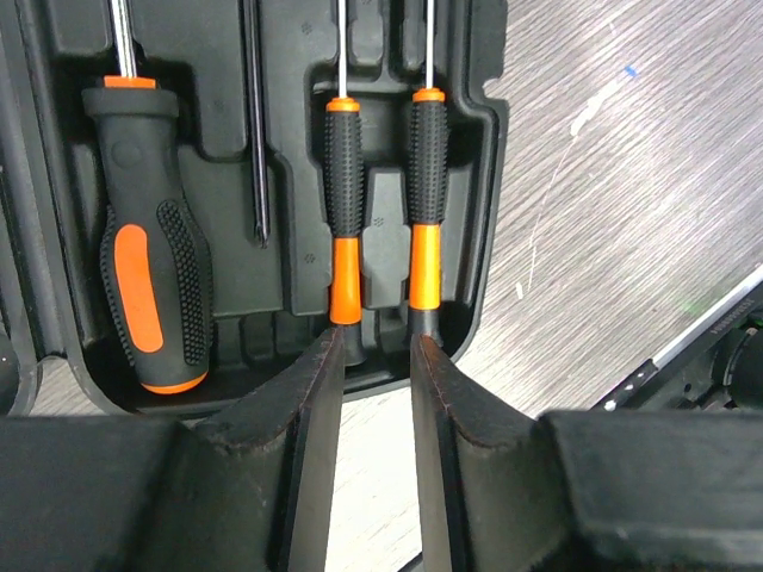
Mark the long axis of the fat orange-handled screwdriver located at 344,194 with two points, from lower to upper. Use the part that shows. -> 347,364 and 341,0
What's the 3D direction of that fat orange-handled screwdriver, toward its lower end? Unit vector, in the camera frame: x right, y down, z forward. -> (0.00, 0.96, 0.27)
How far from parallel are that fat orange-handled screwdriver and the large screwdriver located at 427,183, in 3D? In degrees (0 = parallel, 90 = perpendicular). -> 1°
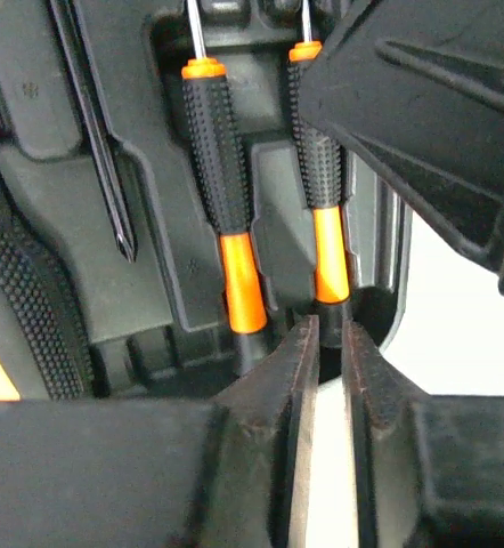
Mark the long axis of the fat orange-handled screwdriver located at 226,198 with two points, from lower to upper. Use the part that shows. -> 259,369 and 189,0
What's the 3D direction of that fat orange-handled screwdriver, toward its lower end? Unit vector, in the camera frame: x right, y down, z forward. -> (0.16, 0.91, 0.38)
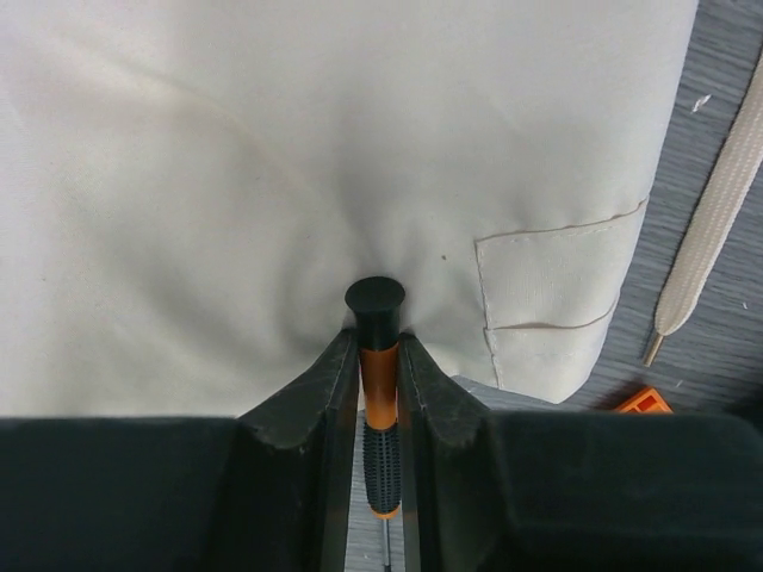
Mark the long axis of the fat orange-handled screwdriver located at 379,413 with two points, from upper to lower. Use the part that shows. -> 372,277 and 387,571
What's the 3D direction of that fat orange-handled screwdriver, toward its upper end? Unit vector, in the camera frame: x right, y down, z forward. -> (-0.03, -0.86, -0.51)
